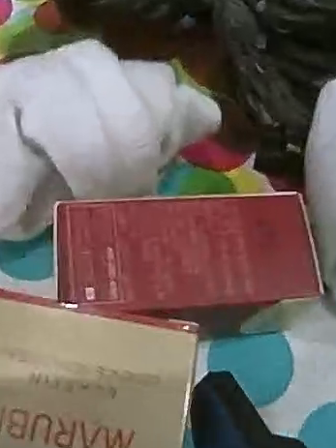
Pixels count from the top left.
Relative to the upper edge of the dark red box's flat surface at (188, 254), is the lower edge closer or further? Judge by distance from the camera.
Closer.

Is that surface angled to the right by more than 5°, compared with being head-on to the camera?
Yes.

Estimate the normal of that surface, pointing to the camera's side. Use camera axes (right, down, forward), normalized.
(0.21, -0.38, -0.90)

